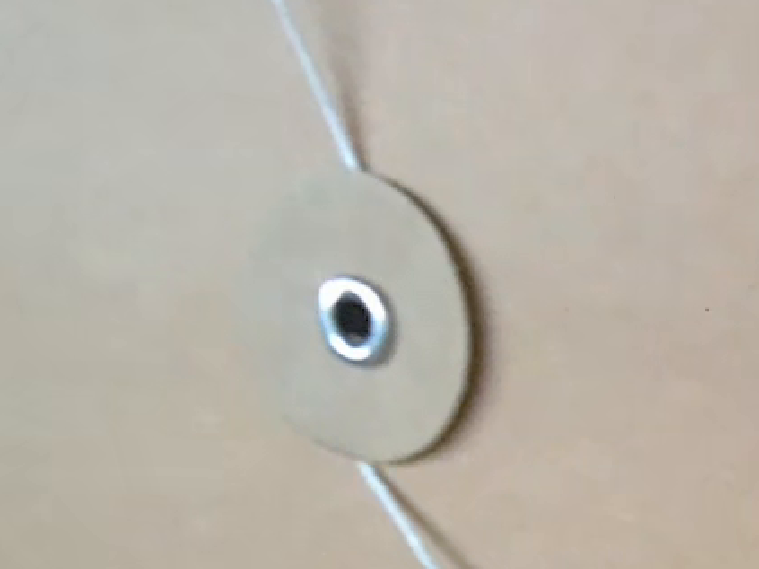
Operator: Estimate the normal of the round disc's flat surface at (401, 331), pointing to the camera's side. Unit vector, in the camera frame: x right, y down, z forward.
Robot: [-0.70, 0.12, -0.70]
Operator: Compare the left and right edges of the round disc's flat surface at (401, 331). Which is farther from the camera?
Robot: the left edge
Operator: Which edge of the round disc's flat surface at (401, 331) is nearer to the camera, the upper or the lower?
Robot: the upper edge
